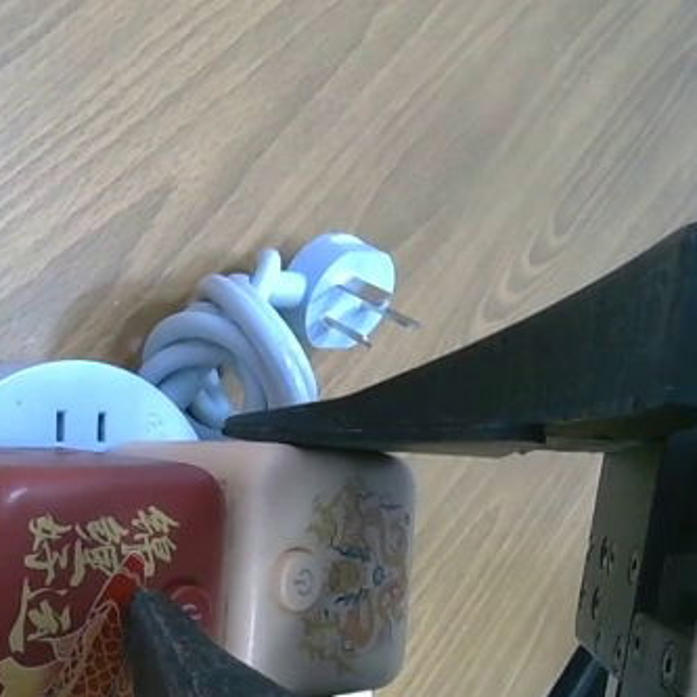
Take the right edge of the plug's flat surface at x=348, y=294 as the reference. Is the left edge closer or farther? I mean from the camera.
Closer.
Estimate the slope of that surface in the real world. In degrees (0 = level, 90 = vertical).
25 degrees.
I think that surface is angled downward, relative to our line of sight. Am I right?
Yes.
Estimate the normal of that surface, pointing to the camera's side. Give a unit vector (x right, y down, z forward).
[0.64, 0.38, -0.67]
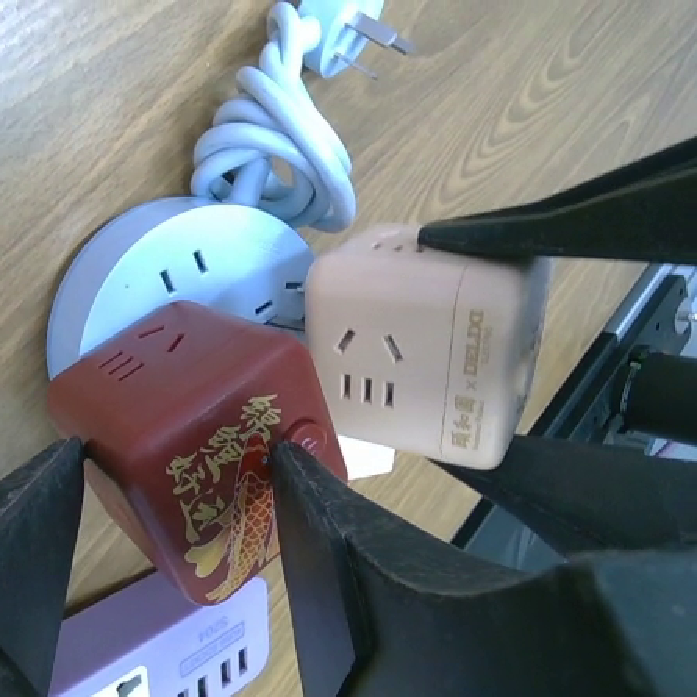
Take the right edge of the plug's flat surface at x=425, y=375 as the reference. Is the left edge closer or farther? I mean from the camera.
Farther.
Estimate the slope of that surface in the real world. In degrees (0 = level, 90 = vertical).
71 degrees.
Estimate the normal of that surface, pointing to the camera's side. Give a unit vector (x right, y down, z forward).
[-0.40, 0.35, -0.84]
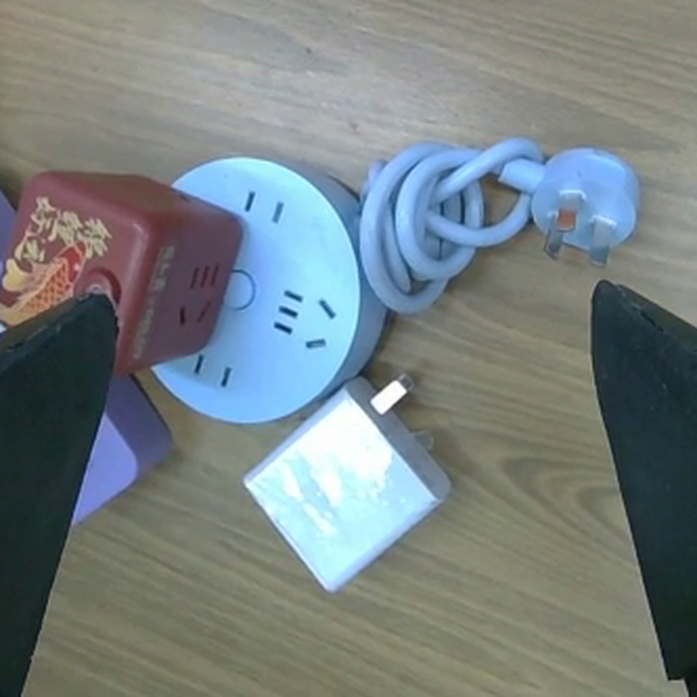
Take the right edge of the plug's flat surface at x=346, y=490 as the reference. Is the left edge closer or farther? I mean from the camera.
Farther.
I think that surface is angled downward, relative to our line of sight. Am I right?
Yes.
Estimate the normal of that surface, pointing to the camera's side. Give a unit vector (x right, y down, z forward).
[-0.27, 0.10, -0.96]
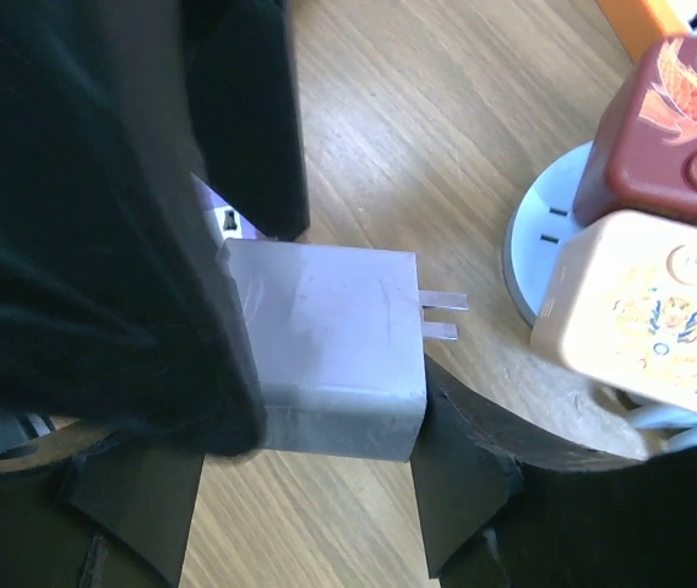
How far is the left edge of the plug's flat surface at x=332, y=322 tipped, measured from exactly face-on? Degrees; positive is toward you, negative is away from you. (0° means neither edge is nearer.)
5
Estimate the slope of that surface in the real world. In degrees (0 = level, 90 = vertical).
43 degrees.
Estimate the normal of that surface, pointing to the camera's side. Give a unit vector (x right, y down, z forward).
[0.09, -0.70, -0.71]
